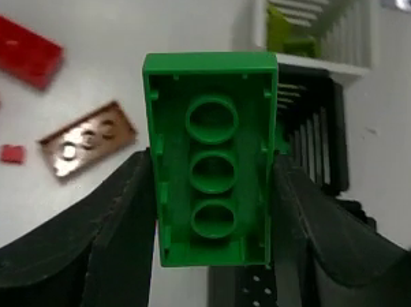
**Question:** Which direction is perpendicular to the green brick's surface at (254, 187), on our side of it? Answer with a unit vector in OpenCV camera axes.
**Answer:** [-0.04, 0.51, -0.86]

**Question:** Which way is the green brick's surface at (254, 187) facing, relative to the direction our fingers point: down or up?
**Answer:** Up.

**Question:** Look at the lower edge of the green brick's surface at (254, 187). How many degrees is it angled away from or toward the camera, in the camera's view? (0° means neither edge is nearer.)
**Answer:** 34 degrees away from the camera.

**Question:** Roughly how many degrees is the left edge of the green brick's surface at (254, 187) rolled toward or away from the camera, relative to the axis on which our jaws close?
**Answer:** 1 degree toward the camera.

